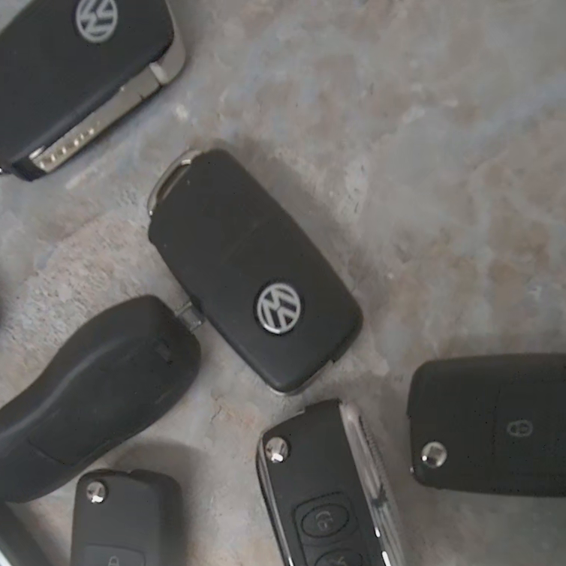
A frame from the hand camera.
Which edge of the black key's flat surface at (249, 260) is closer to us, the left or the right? Right
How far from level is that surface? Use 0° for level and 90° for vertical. 1°
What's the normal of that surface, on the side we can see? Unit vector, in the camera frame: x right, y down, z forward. x=-0.18, y=-0.27, z=-0.94
